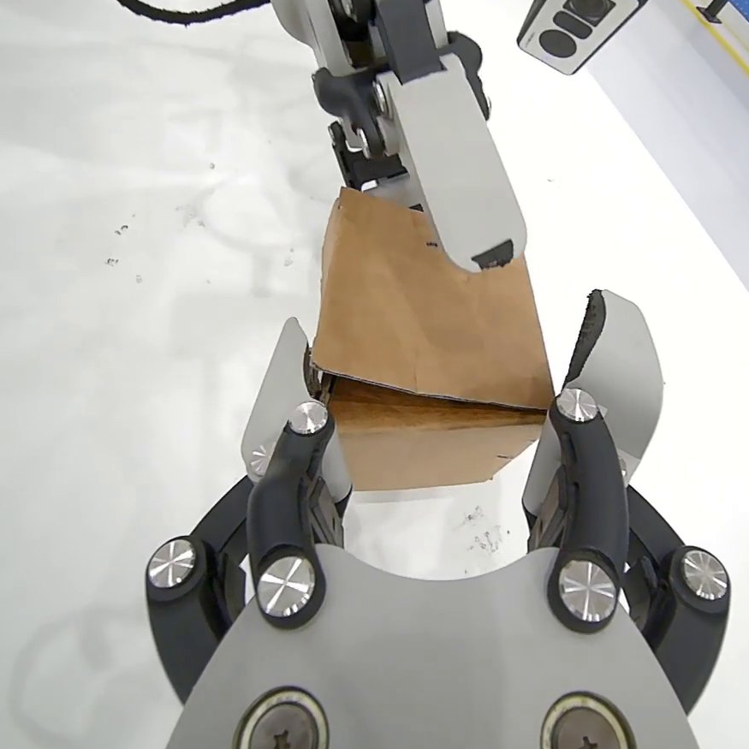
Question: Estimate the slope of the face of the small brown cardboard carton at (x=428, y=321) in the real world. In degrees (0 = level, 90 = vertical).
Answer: 9°

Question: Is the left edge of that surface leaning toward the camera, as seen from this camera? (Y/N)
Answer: Y

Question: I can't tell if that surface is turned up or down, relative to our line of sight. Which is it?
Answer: Up

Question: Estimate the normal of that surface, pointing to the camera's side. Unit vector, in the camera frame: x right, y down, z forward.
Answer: x=0.19, y=-0.39, z=-0.90

